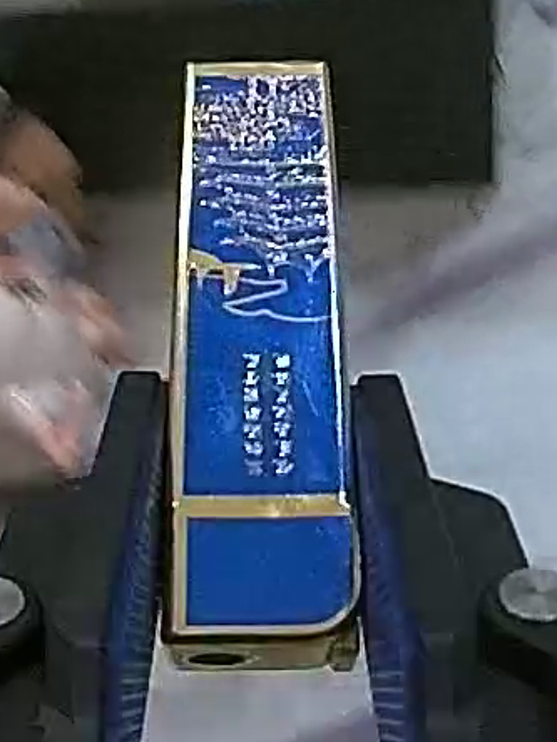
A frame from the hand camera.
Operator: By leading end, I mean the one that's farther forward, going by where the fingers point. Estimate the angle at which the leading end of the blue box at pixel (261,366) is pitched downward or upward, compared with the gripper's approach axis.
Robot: 32 deg up
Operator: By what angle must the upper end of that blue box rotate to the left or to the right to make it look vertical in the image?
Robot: Turn it 1 deg right
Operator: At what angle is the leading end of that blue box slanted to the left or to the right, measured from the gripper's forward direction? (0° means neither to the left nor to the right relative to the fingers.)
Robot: 1 deg left
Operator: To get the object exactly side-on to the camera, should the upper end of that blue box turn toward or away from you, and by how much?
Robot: Turn it 34 deg toward me
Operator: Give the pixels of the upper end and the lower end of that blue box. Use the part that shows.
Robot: (255,64) and (267,667)
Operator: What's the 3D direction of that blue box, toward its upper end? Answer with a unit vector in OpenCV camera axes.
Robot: [-0.03, -0.86, 0.51]
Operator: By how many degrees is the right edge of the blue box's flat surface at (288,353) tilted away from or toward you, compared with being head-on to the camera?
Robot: 2 deg away
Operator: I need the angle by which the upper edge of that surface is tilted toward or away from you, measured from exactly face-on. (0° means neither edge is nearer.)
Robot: 32 deg away
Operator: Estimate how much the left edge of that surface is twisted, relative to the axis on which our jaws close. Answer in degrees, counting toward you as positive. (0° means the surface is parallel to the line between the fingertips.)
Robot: 0
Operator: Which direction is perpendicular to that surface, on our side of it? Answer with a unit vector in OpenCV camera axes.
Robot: [0.03, -0.51, -0.86]
